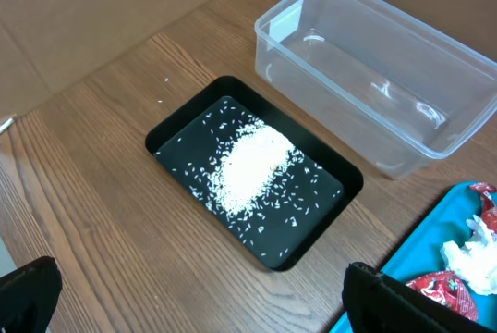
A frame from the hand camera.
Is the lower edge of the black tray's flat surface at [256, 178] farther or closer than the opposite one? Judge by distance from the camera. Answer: closer
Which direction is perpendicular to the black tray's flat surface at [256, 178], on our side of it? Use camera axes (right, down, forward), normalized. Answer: x=0.08, y=-0.42, z=-0.90
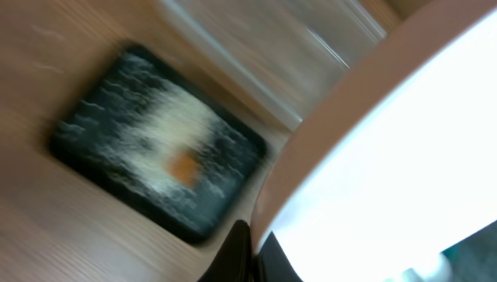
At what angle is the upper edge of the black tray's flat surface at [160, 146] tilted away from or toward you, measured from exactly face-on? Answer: 2° toward
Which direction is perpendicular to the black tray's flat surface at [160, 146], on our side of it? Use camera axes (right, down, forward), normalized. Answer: x=0.27, y=0.02, z=-0.96
